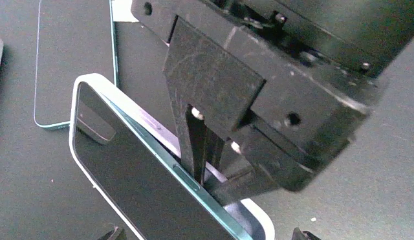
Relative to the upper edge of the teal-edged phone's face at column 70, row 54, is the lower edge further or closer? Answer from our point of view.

closer

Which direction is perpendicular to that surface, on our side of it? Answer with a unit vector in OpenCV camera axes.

[-0.06, -0.43, -0.90]

